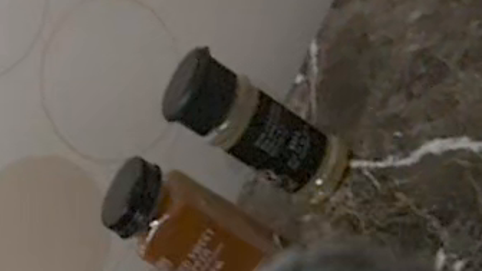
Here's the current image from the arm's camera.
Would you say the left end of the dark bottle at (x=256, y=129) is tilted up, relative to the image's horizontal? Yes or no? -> Yes
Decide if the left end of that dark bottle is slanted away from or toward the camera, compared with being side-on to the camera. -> Toward the camera
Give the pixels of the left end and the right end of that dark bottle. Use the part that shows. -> (x=173, y=75) and (x=340, y=184)
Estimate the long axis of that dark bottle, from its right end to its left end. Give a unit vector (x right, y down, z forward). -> (-0.80, -0.48, -0.36)
